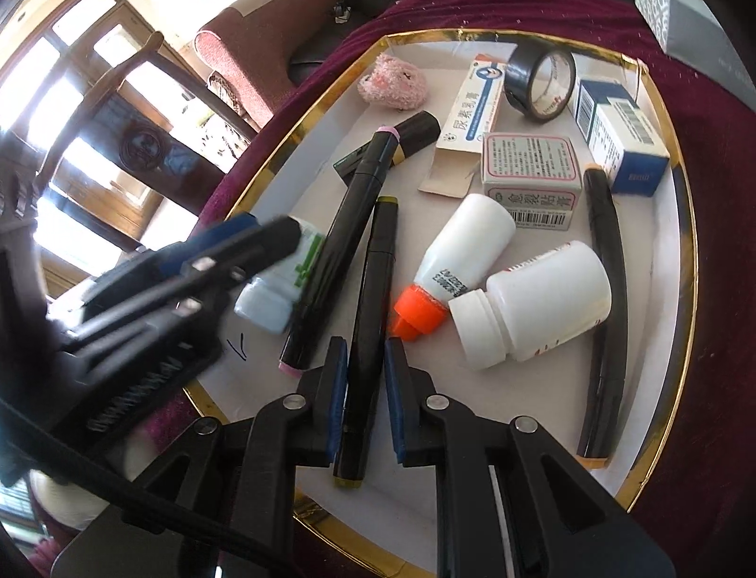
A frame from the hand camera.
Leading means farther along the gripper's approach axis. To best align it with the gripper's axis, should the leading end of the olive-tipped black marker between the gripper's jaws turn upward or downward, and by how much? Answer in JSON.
{"turn": "down", "degrees": 53}
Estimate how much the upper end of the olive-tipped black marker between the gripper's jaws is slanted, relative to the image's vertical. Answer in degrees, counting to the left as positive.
-8
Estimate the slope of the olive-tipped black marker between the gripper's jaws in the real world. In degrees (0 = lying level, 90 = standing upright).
1°
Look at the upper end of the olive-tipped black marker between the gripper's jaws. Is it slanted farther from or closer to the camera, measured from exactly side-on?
farther
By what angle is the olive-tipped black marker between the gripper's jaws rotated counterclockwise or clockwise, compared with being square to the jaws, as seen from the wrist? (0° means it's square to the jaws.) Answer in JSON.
{"direction": "CW", "degrees": 10}
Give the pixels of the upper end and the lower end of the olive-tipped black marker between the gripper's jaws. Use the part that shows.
(x=389, y=196) and (x=346, y=486)
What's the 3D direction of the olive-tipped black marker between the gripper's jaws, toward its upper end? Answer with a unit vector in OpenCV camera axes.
(0.13, -0.93, 0.34)
